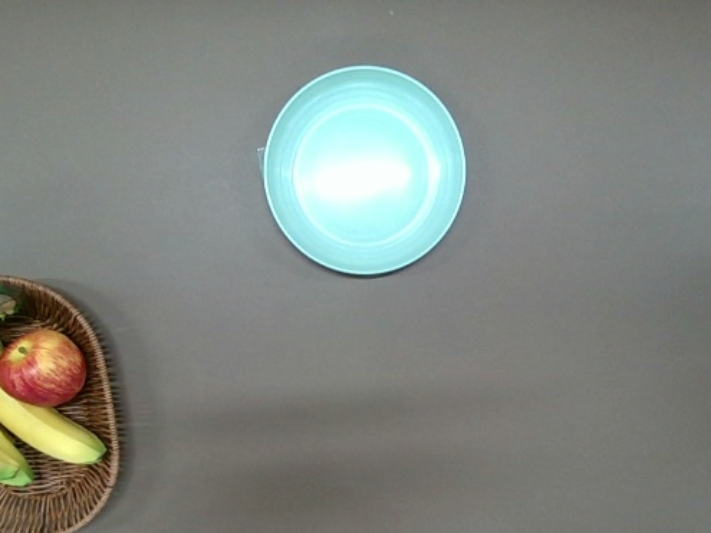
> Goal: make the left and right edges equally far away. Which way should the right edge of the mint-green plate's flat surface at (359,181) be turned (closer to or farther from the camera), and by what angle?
Turn it 4 degrees closer to the camera.
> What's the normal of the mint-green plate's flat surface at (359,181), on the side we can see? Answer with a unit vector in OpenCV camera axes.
x=0.06, y=-0.02, z=-1.00
